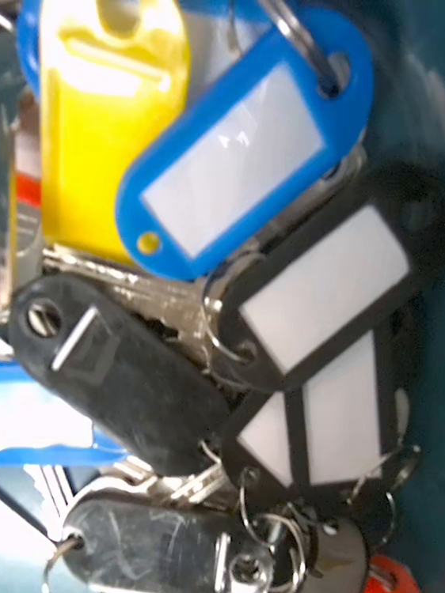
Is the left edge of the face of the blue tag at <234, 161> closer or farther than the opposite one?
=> closer
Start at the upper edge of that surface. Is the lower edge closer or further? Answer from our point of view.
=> further
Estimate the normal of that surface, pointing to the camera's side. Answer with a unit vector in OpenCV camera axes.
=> (0.15, 0.42, -0.89)
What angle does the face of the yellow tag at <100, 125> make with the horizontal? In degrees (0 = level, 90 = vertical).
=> 16°
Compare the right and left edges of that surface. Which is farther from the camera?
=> left
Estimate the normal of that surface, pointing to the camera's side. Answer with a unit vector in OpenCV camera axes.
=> (-0.09, 0.33, -0.94)
